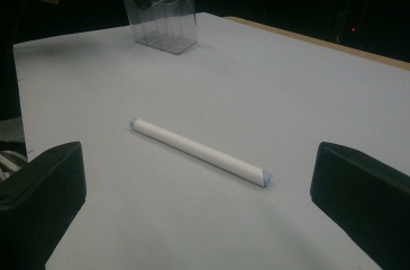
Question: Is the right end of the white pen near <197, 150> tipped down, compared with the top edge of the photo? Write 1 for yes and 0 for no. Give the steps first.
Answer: Ends: right <269, 181>; left <130, 120>
Result: 1

